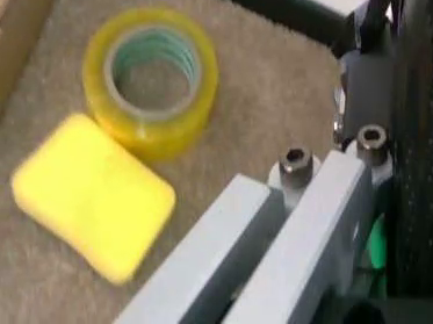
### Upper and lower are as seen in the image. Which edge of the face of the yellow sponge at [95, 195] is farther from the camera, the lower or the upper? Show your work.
Normal (right, down, forward): (0.22, -0.32, -0.92)
Result: the upper edge

